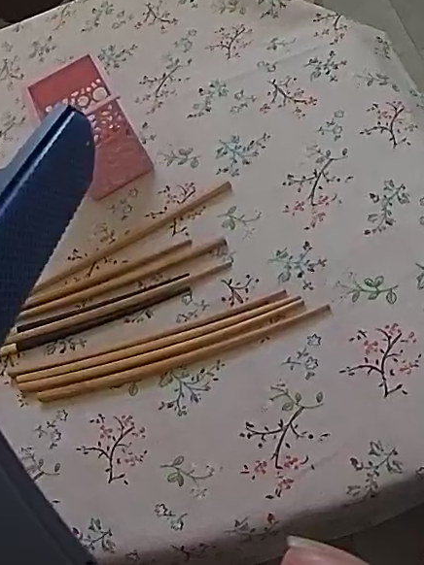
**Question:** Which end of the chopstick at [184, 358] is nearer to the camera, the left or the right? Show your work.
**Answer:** Ends: right [328, 305]; left [37, 395]
Axis, left to right (right, down, forward): [0.92, -0.37, -0.13]
Result: right

